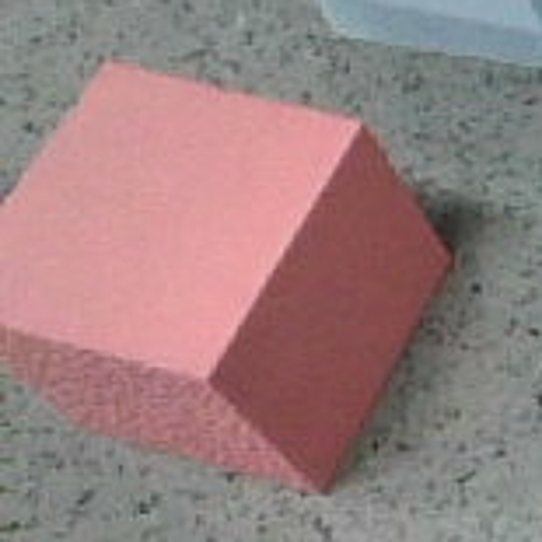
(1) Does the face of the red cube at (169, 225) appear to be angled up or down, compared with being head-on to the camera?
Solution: Up.
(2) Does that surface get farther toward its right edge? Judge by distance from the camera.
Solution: Nope.
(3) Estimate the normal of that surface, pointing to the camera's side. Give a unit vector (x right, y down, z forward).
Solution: [-0.36, -0.48, -0.80]
